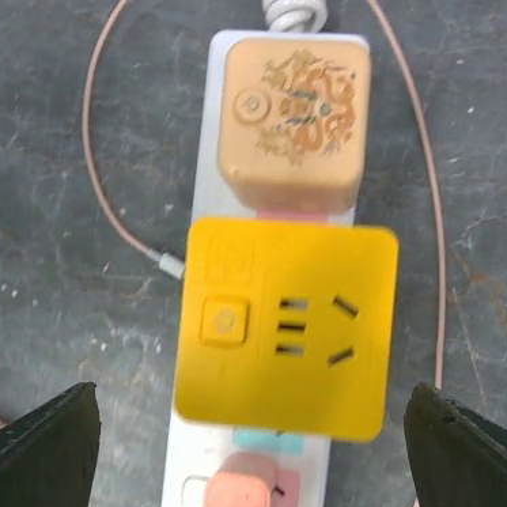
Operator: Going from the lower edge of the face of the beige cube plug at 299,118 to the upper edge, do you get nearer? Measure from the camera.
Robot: No.
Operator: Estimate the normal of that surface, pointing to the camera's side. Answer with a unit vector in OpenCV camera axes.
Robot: (-0.11, -0.13, -0.98)
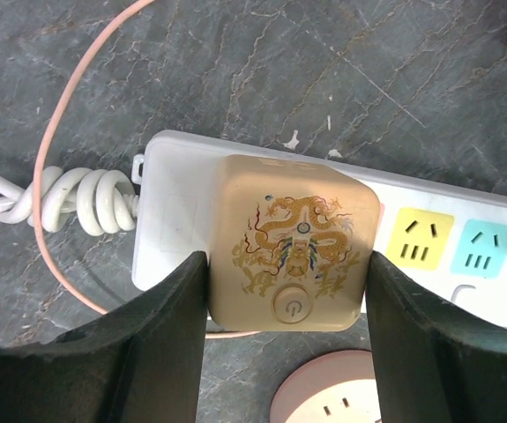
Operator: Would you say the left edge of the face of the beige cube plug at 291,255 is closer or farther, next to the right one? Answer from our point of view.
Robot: Closer.
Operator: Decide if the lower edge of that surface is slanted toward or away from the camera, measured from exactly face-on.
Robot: Away.
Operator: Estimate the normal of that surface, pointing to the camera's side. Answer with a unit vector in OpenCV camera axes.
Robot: (0.07, 0.20, -0.98)
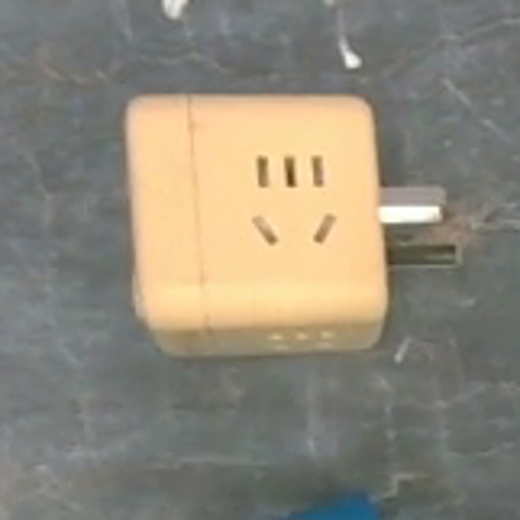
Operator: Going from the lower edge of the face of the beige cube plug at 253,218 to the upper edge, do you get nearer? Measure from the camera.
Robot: No.
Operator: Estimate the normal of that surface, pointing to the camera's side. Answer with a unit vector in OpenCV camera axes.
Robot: (-0.01, -0.22, -0.98)
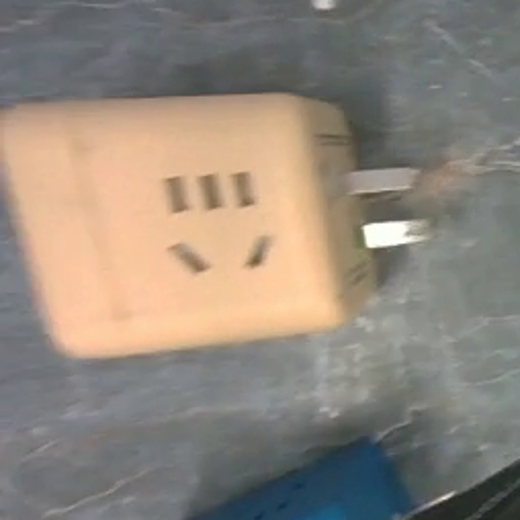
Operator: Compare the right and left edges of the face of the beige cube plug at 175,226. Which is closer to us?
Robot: Right.
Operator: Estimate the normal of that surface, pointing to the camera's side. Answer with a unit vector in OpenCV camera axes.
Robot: (-0.22, 0.12, -0.97)
